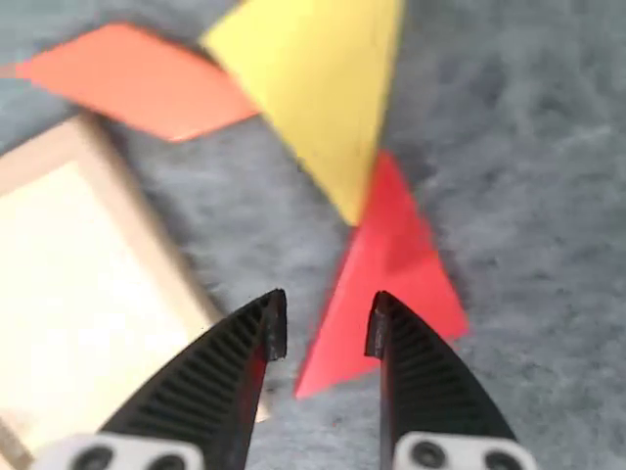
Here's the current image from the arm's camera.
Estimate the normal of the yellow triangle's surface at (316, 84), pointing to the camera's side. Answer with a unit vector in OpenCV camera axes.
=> [0.21, 0.42, -0.89]
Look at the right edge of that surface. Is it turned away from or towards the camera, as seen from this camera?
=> Away from the camera
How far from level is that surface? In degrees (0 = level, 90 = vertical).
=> 17°
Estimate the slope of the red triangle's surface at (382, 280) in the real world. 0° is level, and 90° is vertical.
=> 2°
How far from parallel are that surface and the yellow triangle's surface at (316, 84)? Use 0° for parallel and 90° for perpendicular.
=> 16°
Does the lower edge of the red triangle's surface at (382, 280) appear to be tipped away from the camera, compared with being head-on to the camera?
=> Yes
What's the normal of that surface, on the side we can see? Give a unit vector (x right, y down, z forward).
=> [-0.06, 0.34, -0.94]
